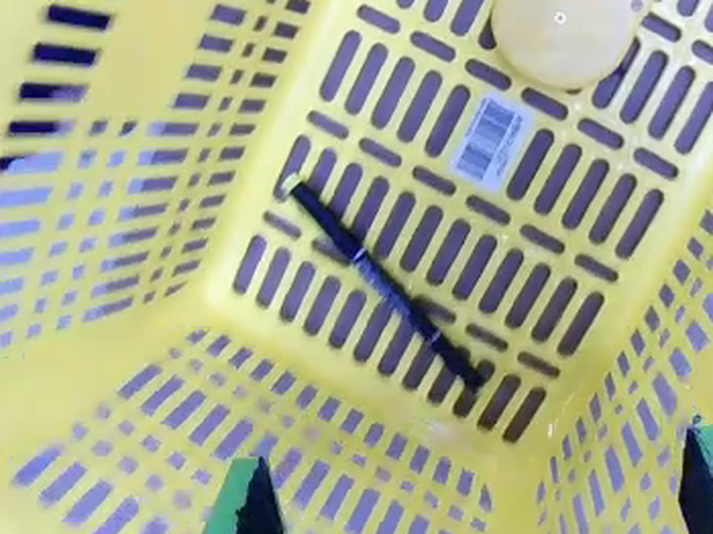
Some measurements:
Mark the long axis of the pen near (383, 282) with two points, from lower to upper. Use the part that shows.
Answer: (480, 386) and (288, 178)
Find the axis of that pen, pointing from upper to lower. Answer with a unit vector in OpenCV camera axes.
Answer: x=0.68, y=0.74, z=-0.02
